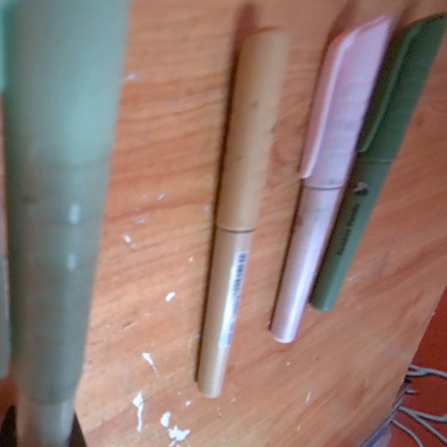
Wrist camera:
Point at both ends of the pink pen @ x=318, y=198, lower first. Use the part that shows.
x=282, y=342 and x=362, y=20
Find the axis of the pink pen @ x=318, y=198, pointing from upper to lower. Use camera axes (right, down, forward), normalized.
(-0.09, 0.93, 0.35)
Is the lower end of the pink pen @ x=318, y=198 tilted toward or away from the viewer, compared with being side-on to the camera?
away from the viewer
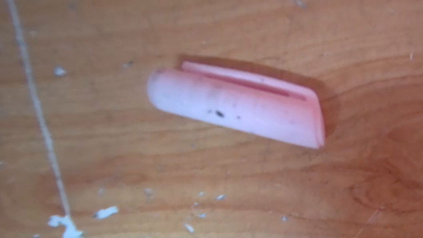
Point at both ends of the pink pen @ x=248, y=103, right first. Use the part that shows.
x=327, y=121 and x=147, y=81
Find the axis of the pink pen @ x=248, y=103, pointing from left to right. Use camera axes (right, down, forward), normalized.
(0.82, 0.14, -0.55)
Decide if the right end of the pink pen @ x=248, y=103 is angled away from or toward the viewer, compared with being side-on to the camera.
toward the viewer
